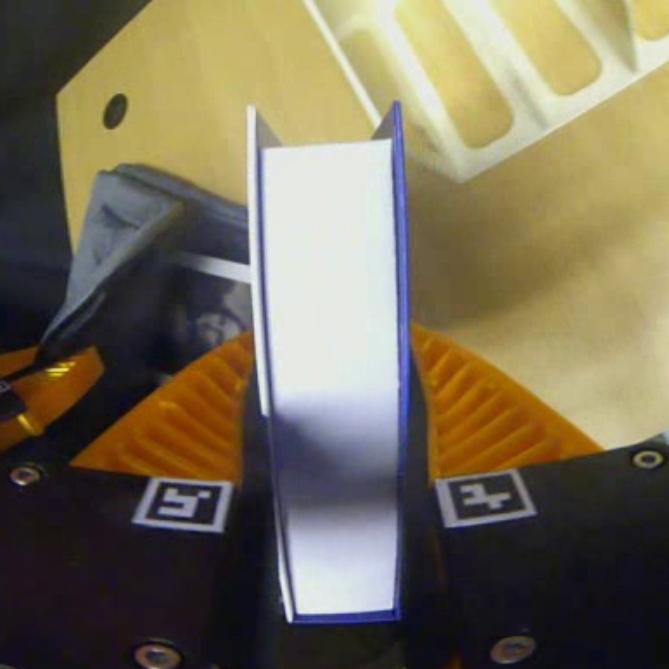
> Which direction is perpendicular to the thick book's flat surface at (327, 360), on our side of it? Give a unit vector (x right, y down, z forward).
[-0.01, 0.16, -0.99]
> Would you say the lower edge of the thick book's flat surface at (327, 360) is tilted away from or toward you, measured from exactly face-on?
Away
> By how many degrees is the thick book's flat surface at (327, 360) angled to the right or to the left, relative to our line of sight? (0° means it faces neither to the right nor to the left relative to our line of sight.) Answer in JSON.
{"direction": "left", "degrees": 2}
